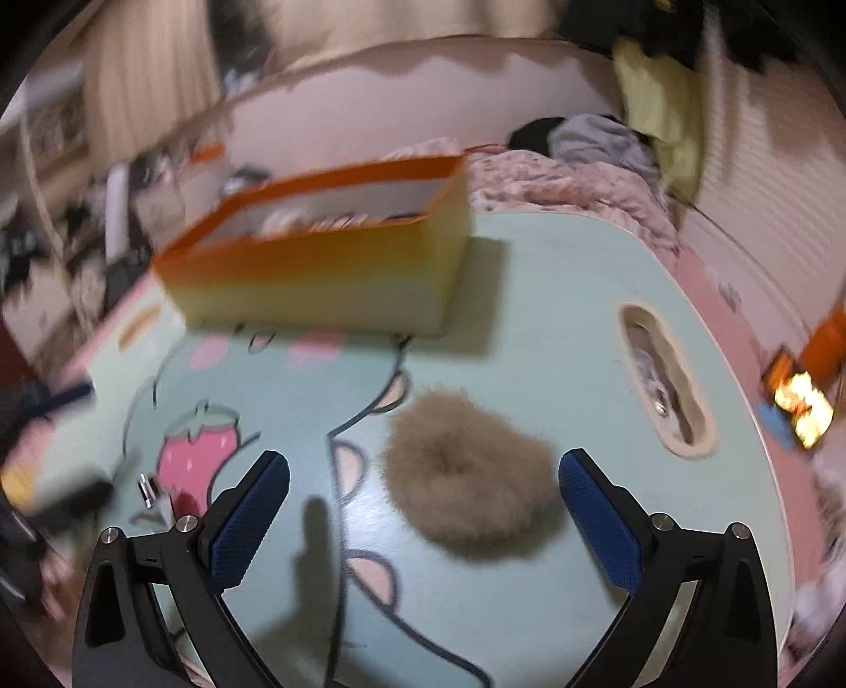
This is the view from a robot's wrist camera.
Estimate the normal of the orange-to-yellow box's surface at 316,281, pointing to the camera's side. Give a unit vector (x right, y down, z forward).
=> (-0.22, 0.73, -0.65)
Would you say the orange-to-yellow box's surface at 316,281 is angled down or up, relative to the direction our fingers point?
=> Down
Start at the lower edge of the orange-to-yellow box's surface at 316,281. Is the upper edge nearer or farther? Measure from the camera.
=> Nearer
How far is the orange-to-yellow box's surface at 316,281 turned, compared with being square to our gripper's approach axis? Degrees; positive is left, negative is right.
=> 16
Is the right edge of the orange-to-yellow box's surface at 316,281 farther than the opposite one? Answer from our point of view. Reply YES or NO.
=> NO
